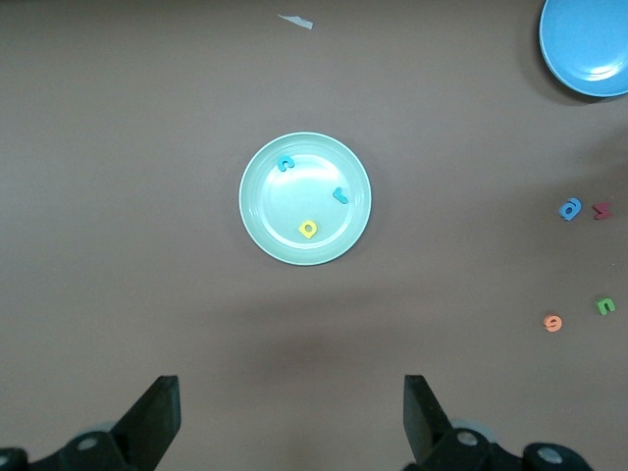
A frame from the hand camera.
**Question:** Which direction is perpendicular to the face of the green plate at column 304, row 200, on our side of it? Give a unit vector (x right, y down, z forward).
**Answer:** x=0.00, y=0.07, z=-1.00

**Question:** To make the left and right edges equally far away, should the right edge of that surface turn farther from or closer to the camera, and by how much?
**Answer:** Turn it farther from the camera by 1°

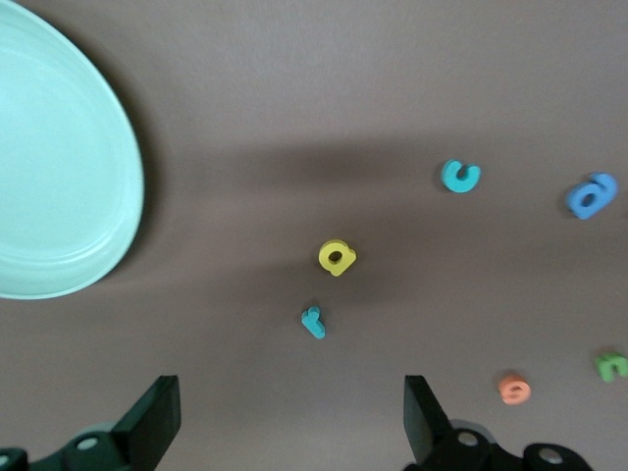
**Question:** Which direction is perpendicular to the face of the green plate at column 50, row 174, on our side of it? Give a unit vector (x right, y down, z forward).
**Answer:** x=-0.01, y=0.33, z=-0.94

